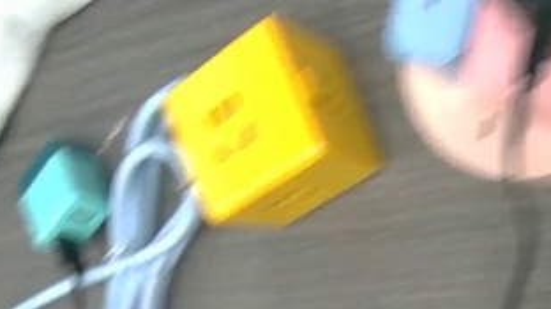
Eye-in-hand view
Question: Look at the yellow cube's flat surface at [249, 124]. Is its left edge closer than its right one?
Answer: no

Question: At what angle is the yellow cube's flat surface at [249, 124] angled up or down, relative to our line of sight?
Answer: up by 10 deg

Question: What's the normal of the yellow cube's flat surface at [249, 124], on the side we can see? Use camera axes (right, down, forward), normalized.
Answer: x=-0.53, y=-0.12, z=-0.84

